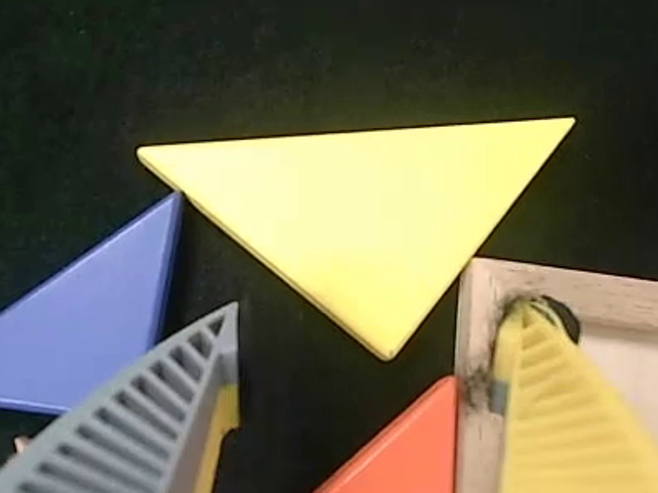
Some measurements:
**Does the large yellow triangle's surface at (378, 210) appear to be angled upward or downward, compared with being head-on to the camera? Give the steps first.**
Normal (right, down, forward): (0.11, -0.21, -0.97)
Result: Up.

